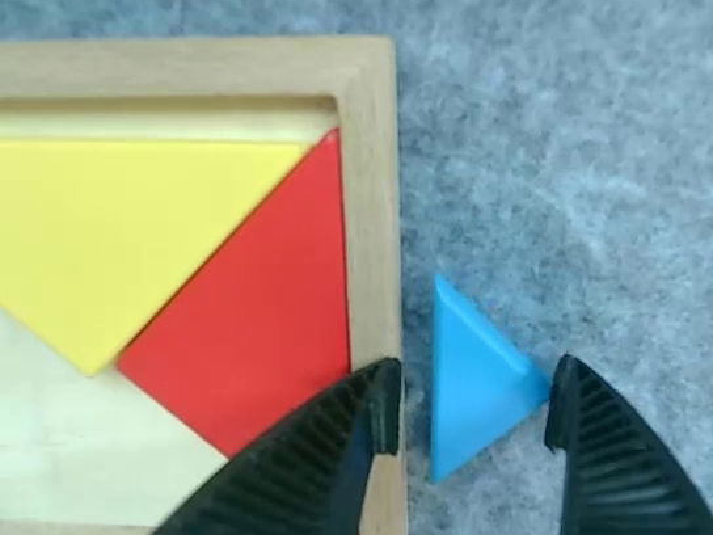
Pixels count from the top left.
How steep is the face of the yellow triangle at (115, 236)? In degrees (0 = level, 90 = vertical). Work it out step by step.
Normal (right, down, forward): x=-0.19, y=0.31, z=-0.93
Up: x=-0.17, y=0.32, z=-0.93
Result: 1°.

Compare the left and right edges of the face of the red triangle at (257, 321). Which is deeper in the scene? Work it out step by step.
Normal (right, down, forward): x=-0.17, y=0.33, z=-0.93
Result: Left.

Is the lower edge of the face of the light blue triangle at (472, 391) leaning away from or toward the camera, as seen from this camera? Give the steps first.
Normal (right, down, forward): x=-0.17, y=0.33, z=-0.93
Result: Away.

